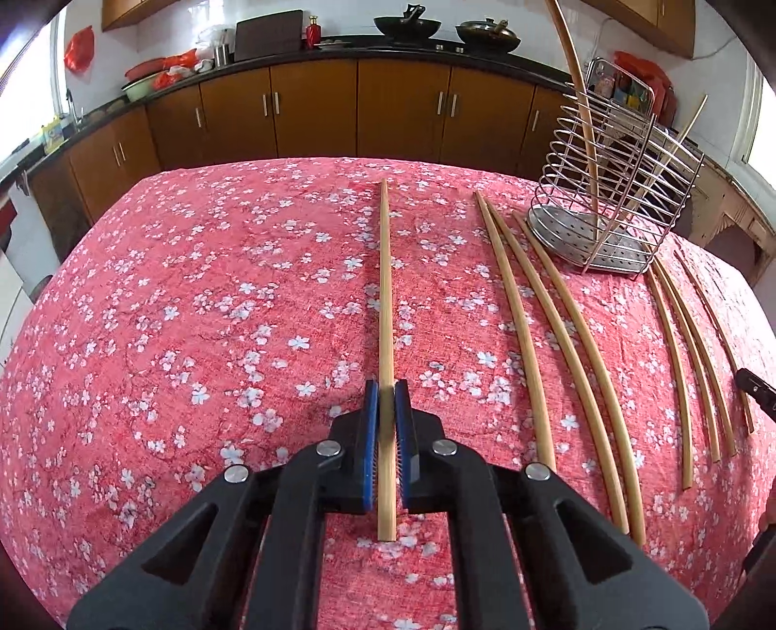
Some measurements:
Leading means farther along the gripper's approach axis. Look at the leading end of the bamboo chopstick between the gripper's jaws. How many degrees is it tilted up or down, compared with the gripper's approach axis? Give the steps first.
Ends: upper (385, 179); lower (387, 542)
Axis, lower to upper (right, down, forward): [-0.01, -0.77, 0.64]
Fingers: [-0.01, -0.26, 0.96]
Result: 35 deg up
